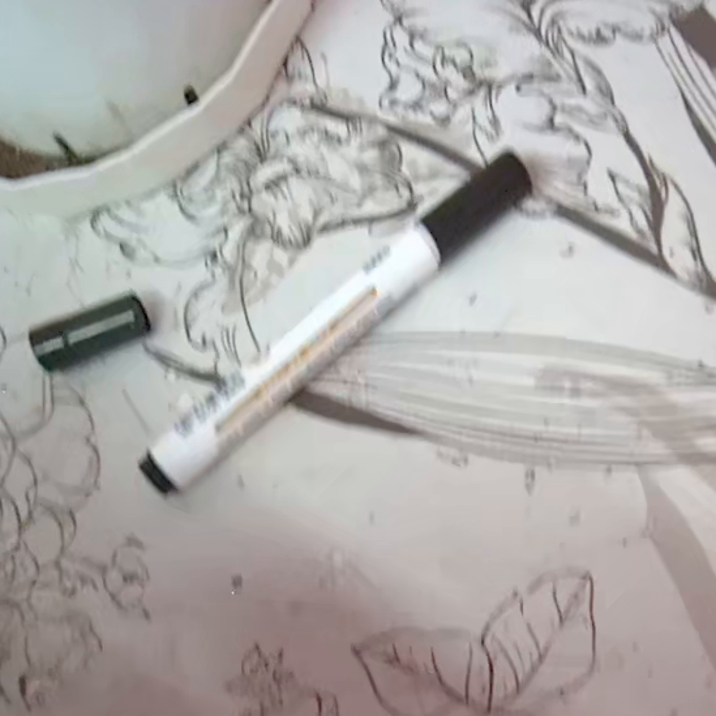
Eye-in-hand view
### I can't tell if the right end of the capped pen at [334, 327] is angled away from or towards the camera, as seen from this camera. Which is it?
away

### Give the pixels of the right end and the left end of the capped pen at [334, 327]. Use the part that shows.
[525, 161] and [152, 485]

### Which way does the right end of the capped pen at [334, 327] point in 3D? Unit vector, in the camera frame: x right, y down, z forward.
[0.78, -0.62, 0.14]

